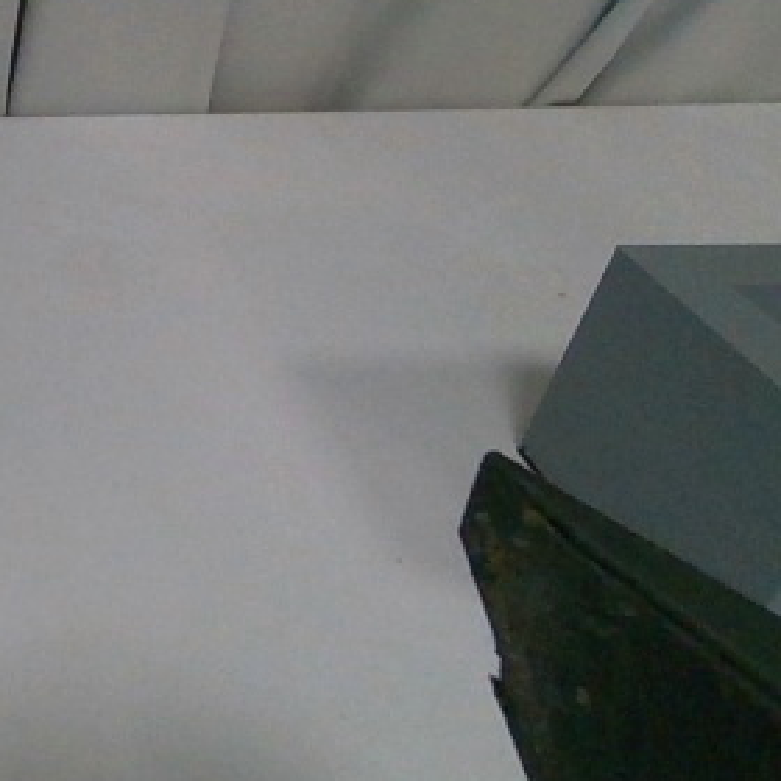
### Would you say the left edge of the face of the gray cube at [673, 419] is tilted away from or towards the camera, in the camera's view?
Away

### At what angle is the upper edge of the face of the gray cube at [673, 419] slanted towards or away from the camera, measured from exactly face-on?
3 degrees towards

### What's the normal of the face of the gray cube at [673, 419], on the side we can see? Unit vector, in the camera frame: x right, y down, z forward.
[-0.90, 0.02, -0.44]

